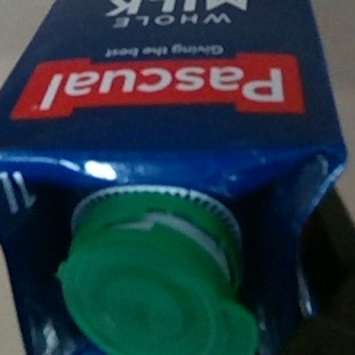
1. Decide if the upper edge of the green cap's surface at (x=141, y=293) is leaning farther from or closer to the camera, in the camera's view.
closer
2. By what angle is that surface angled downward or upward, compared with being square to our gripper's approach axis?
13° down
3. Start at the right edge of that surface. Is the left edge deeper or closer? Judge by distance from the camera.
deeper
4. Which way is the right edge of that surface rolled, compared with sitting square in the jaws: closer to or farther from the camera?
closer
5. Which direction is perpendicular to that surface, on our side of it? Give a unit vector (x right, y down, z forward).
(-0.20, 0.57, -0.80)
